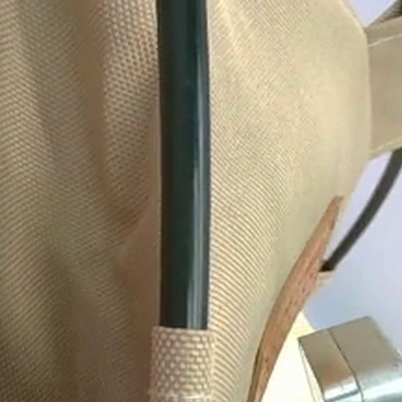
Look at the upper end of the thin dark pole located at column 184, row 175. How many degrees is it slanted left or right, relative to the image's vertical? 0°.
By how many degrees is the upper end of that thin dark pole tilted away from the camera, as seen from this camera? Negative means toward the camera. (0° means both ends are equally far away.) 14
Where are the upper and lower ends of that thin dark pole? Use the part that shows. column 183, row 0 and column 185, row 328
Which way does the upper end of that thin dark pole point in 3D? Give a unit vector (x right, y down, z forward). x=-0.01, y=-0.98, z=0.21
